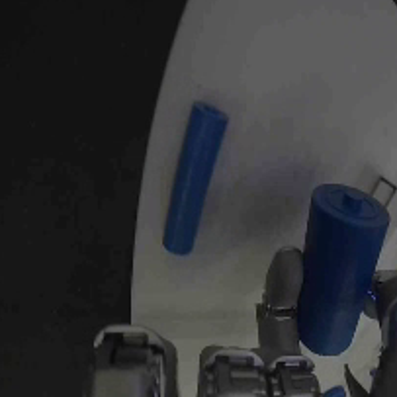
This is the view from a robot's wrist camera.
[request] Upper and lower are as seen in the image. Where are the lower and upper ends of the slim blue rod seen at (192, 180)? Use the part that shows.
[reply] (175, 254) and (213, 106)
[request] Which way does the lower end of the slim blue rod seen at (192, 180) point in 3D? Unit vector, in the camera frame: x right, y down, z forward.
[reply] x=-0.28, y=0.89, z=0.36
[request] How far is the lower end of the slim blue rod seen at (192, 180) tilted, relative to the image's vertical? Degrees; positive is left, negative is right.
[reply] 14
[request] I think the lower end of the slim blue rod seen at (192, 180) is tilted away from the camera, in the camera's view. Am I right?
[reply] yes
